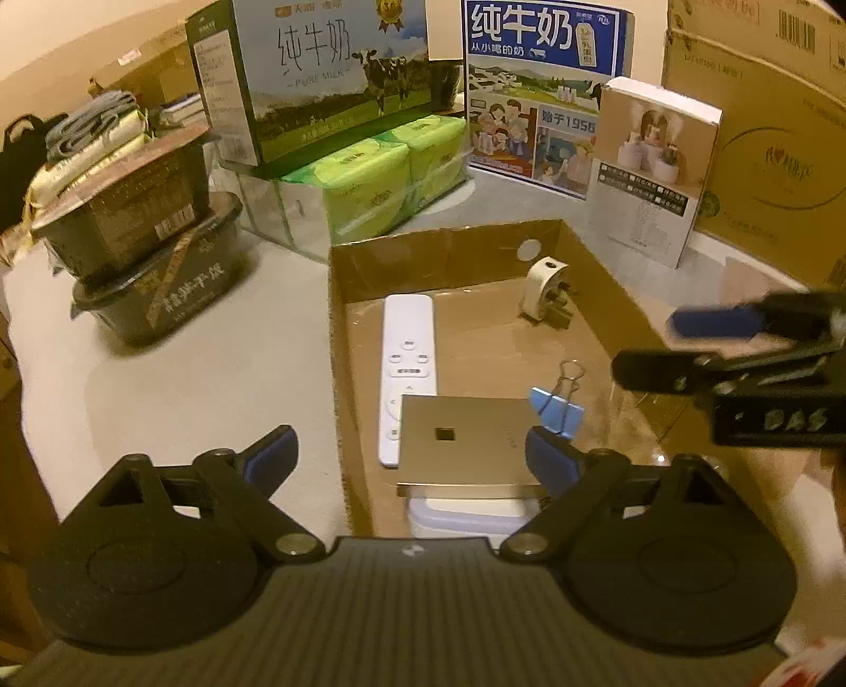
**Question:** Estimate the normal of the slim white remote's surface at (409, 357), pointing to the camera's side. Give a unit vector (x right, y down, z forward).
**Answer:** [0.01, -0.62, -0.78]

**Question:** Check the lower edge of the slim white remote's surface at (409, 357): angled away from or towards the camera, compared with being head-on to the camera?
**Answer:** towards the camera

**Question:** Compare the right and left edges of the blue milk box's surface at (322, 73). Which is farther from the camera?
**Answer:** the right edge

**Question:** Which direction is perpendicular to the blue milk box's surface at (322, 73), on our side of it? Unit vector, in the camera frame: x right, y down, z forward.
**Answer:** [0.78, 0.44, -0.45]

